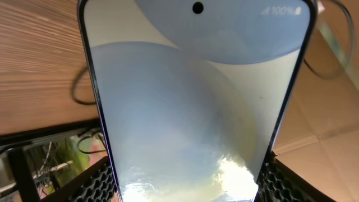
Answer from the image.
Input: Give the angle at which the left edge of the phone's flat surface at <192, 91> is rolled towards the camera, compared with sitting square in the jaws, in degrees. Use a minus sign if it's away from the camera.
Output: 0
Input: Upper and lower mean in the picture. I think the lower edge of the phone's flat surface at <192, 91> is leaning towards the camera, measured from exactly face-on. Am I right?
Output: nope
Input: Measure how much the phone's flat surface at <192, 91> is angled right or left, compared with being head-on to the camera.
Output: right by 4 degrees
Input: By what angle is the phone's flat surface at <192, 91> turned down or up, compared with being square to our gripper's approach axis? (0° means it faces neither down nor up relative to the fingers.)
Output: 0 degrees
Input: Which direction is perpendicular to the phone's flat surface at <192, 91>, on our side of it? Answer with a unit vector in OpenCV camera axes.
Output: [0.00, 0.45, -0.89]
